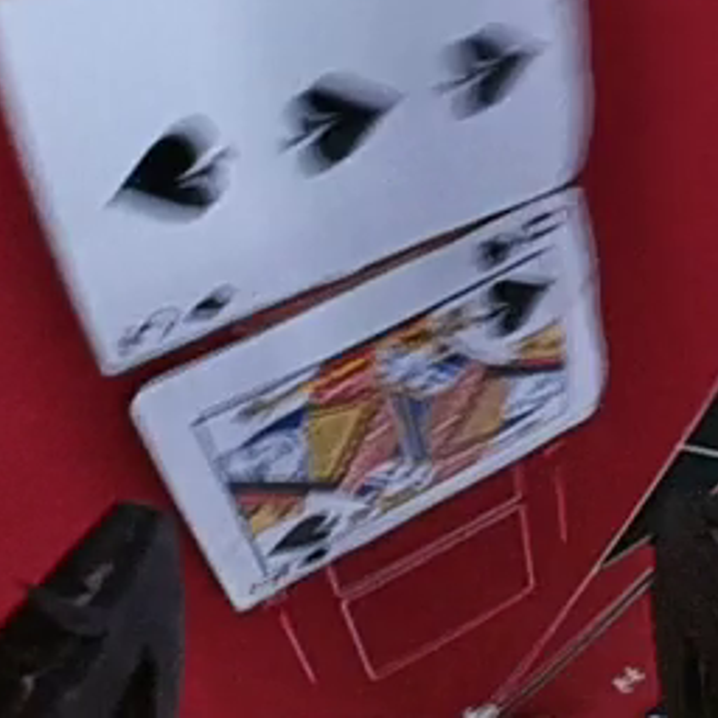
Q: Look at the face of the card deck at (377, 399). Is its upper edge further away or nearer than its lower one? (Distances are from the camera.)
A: Nearer.
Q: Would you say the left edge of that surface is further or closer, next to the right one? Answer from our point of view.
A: Closer.
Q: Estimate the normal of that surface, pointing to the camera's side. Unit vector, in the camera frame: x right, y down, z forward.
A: [0.45, 0.52, -0.73]
